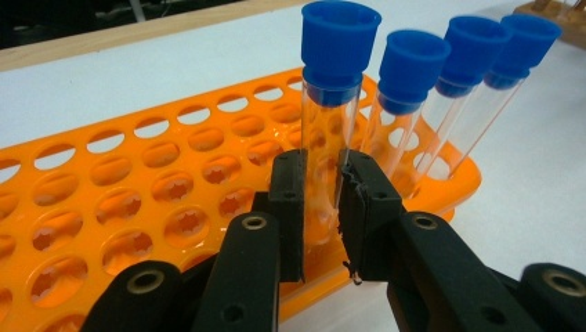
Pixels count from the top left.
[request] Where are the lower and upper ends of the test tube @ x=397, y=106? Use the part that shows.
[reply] x=374, y=172 and x=423, y=31
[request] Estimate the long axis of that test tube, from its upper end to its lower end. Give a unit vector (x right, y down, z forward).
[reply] x=0.01, y=0.60, z=0.80
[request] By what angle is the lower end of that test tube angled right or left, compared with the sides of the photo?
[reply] left by 19 deg
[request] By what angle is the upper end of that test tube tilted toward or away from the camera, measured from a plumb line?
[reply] toward by 5 deg
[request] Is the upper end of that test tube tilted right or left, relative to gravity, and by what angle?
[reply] 0 deg
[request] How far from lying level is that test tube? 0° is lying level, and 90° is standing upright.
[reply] 85 deg
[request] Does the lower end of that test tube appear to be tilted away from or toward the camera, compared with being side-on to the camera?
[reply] away
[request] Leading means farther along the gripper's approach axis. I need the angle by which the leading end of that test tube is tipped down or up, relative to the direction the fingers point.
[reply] down by 54 deg
